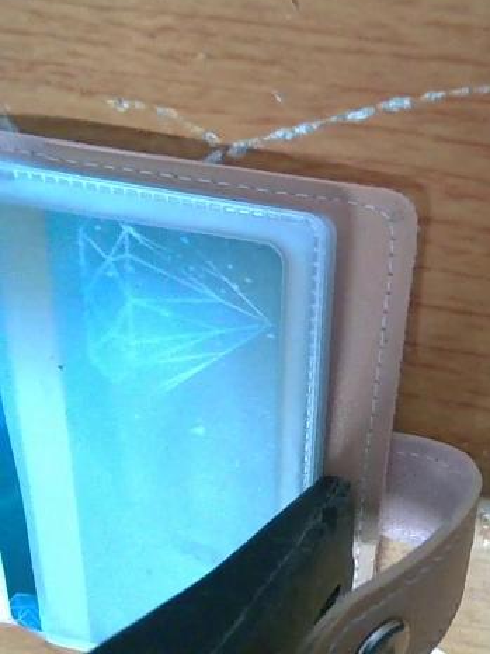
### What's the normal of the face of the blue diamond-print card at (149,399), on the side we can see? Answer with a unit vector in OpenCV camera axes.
[-0.43, 0.33, -0.84]

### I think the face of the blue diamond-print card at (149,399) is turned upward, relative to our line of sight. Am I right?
no

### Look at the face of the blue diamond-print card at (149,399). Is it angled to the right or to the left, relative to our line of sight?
left

